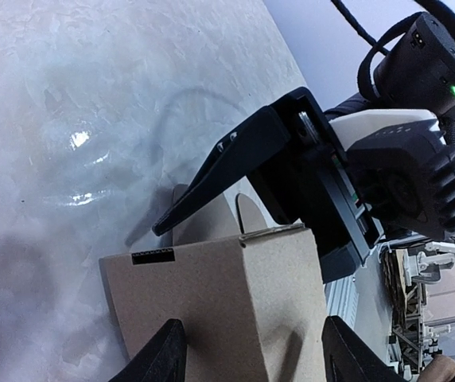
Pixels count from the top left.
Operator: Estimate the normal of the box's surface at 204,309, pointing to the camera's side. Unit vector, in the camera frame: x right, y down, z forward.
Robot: [-0.61, -0.01, -0.79]
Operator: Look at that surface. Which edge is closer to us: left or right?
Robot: the right edge
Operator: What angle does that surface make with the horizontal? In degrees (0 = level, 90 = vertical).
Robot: 89°
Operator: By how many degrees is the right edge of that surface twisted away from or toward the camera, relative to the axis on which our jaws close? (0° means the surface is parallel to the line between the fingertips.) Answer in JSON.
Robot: {"direction": "toward", "degrees": 33}
